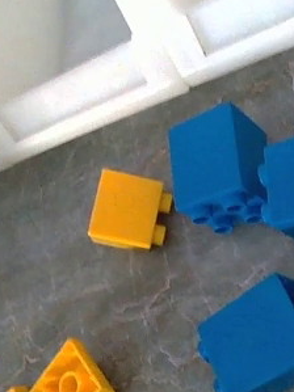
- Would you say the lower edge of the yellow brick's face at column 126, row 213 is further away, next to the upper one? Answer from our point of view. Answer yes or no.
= No
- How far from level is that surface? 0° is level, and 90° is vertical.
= 42 degrees
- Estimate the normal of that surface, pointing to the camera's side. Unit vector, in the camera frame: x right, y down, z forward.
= (0.02, -0.20, -0.98)
